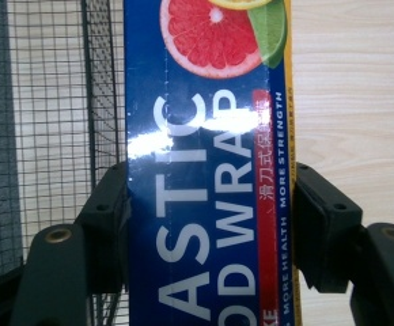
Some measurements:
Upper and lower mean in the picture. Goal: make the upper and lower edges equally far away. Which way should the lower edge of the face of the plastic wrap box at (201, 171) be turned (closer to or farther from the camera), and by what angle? Turn it farther from the camera by 2°.
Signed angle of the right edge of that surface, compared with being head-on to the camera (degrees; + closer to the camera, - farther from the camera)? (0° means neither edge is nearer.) -2
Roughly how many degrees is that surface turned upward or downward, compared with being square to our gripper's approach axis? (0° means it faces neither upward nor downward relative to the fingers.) Up by 21°.
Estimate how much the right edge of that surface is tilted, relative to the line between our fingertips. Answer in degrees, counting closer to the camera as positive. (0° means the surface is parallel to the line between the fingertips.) 2
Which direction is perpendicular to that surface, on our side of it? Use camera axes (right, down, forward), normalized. x=0.02, y=-0.06, z=-1.00
